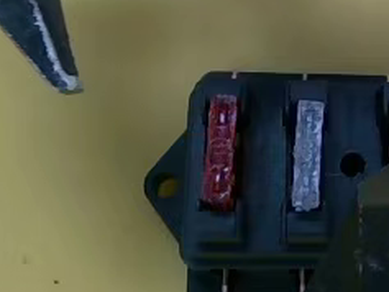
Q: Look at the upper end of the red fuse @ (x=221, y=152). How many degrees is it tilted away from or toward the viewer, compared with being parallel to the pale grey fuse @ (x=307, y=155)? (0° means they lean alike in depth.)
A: away by 5 deg
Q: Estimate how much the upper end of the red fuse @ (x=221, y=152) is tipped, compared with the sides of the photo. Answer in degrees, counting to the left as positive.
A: -4
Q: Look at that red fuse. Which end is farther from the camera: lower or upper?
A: upper
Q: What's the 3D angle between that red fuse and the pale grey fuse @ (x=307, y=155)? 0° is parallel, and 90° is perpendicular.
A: 5 deg
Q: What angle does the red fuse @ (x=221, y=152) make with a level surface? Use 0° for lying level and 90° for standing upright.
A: 5 deg
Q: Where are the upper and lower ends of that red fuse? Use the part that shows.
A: (x=224, y=95) and (x=217, y=210)
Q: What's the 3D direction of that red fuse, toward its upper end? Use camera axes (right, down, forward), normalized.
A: x=0.07, y=-0.94, z=0.34
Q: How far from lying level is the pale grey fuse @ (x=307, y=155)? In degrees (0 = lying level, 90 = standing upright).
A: 1 deg
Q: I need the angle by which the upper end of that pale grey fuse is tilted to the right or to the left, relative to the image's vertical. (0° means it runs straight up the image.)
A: right by 3 deg
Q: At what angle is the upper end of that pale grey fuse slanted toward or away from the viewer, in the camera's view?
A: away by 15 deg
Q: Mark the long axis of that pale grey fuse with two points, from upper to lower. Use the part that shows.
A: (x=310, y=100) and (x=304, y=211)
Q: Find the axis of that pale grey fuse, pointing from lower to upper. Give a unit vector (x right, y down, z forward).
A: x=0.10, y=-0.96, z=0.26
